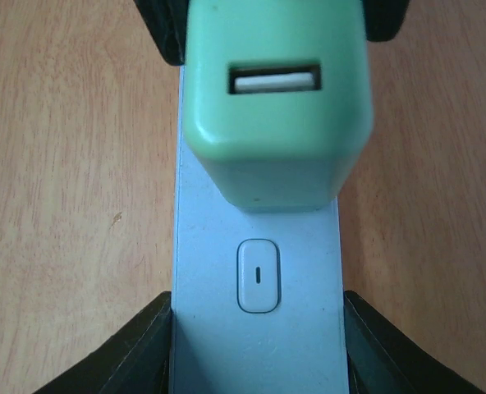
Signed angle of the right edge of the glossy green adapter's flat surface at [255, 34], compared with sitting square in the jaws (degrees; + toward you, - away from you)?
3
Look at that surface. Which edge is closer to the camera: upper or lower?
lower
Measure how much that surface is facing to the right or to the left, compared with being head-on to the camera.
5° left
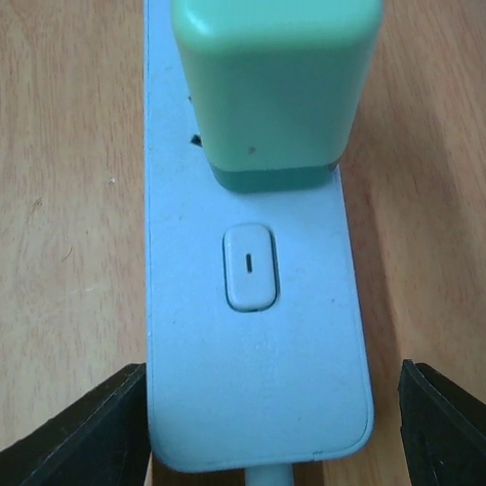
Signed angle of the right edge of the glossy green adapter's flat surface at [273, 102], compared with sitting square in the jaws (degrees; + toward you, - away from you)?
-4
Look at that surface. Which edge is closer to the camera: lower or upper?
upper
